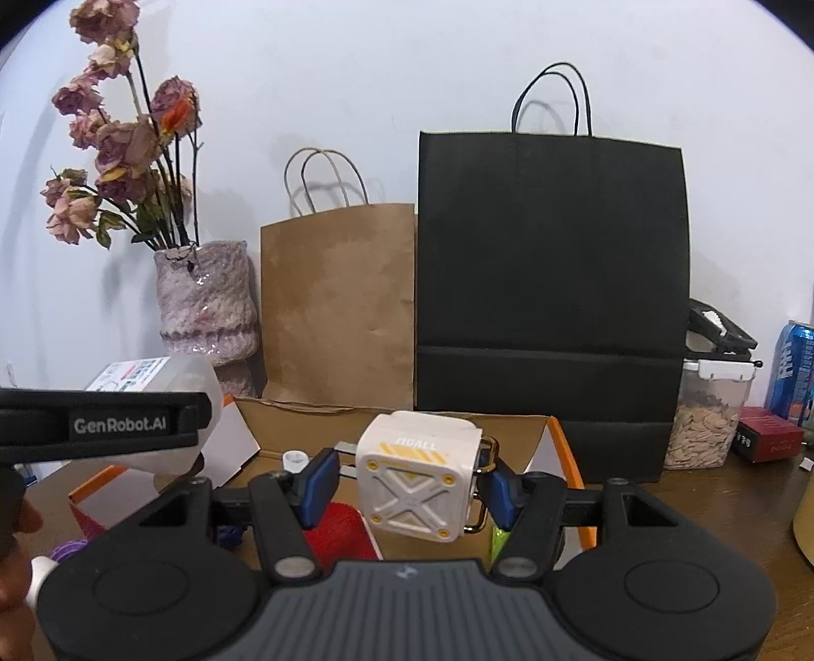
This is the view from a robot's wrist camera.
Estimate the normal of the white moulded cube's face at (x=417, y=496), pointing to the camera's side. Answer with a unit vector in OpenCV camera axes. [-0.30, 0.21, -0.93]
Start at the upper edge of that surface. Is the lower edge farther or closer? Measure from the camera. farther
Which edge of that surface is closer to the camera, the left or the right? the right edge
